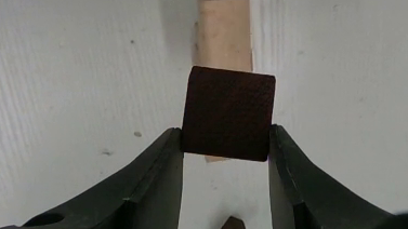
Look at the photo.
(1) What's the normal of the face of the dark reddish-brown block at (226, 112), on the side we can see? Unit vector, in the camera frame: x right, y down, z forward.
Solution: x=-0.04, y=-0.03, z=-1.00
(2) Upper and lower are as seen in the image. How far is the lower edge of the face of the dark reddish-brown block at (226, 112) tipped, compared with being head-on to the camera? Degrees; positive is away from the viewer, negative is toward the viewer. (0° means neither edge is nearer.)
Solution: -2
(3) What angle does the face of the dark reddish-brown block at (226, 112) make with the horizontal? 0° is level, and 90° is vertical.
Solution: 28 degrees
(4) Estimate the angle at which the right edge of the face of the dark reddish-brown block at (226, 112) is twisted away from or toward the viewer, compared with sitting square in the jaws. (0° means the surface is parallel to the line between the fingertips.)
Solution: away from the viewer by 3 degrees
